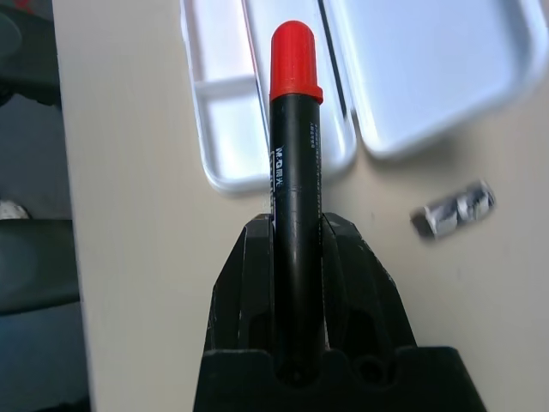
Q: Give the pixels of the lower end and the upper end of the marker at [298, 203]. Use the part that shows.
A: [302, 385] and [292, 21]
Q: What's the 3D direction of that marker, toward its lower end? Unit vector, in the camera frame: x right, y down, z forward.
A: [0.01, 0.98, -0.20]
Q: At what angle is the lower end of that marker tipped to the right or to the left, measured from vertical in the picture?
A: Right by 2 deg.
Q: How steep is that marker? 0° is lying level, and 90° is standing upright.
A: 2 deg.
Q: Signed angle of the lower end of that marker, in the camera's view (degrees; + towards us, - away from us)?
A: 16
